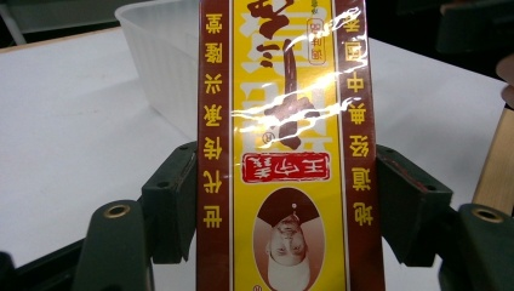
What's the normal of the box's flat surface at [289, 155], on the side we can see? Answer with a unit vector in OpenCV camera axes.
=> x=-0.04, y=-0.11, z=-0.99
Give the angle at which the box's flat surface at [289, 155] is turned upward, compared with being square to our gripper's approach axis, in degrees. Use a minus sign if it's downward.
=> 24
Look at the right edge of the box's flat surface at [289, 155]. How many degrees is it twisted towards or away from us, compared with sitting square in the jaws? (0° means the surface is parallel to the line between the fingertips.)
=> 2° towards us
